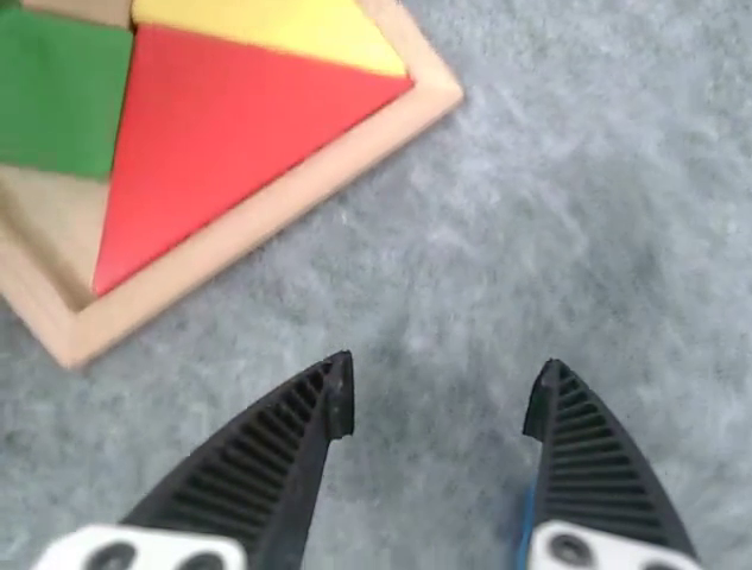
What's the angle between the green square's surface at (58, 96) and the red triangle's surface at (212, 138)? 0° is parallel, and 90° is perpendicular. 2 degrees
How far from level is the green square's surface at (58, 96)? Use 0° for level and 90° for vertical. 3 degrees
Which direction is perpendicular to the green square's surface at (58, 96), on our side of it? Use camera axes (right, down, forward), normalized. [0.15, 0.00, -0.99]
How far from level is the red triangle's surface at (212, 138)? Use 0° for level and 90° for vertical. 1 degree
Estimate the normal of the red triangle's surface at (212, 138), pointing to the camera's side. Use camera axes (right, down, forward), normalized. [0.13, -0.03, -0.99]
